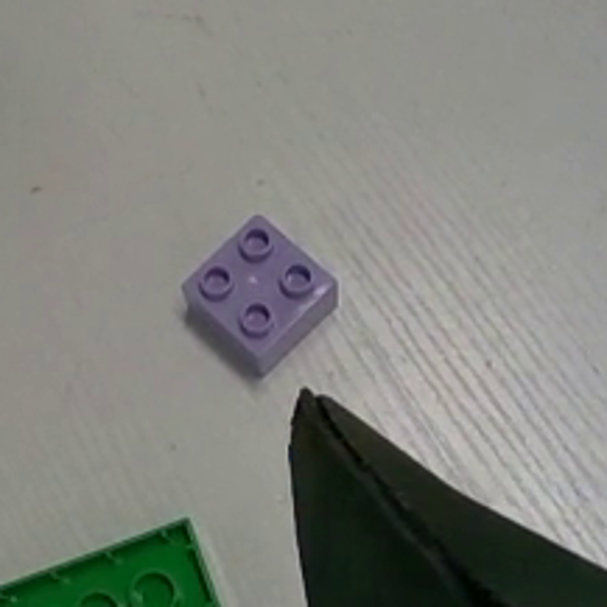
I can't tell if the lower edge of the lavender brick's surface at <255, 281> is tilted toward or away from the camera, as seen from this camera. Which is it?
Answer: toward the camera
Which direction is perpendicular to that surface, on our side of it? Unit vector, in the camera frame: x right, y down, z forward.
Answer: x=-0.06, y=-0.35, z=-0.93
